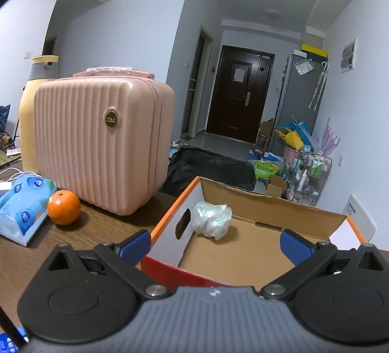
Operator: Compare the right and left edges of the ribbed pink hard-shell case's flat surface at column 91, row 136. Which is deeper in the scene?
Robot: Left.
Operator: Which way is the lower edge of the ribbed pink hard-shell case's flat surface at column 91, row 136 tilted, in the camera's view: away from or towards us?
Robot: Away.
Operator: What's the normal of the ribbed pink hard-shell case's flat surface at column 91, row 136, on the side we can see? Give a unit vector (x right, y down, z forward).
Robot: x=-0.28, y=0.35, z=-0.89
